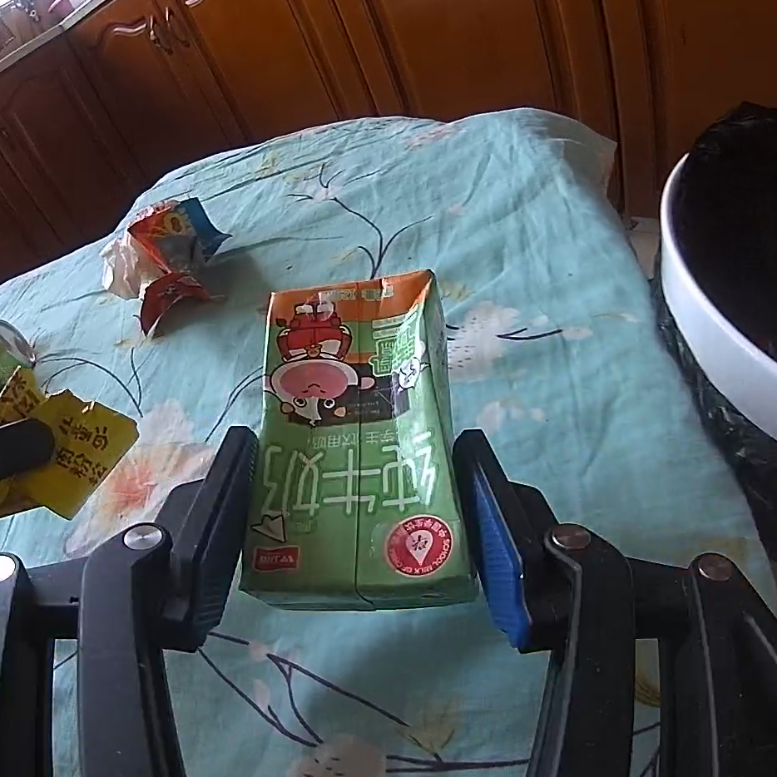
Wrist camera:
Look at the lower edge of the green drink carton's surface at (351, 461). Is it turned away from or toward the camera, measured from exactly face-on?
toward
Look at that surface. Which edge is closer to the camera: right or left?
right
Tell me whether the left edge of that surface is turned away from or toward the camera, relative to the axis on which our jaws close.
away
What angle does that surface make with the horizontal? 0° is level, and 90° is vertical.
10 degrees
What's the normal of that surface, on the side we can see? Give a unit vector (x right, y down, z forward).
[-0.17, -0.52, -0.84]
